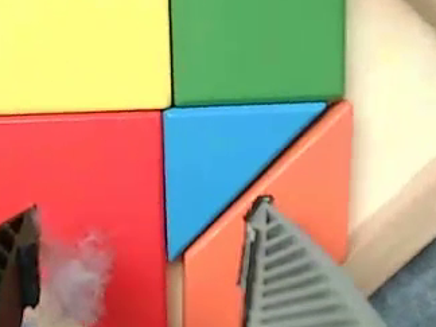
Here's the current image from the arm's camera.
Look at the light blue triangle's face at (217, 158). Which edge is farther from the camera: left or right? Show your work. Normal (right, down, forward): x=0.14, y=0.23, z=-0.96
Result: the right edge
